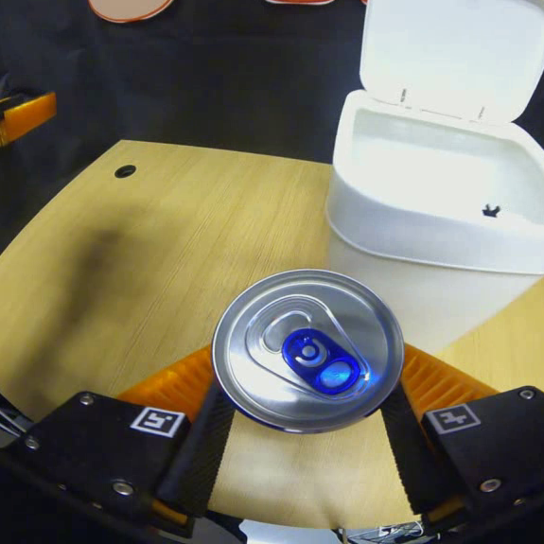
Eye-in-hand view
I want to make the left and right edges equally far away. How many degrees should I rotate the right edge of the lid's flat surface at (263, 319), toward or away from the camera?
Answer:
Turn it 4 degrees away from the camera
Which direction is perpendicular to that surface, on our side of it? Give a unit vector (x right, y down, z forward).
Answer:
x=-0.04, y=-0.29, z=-0.96
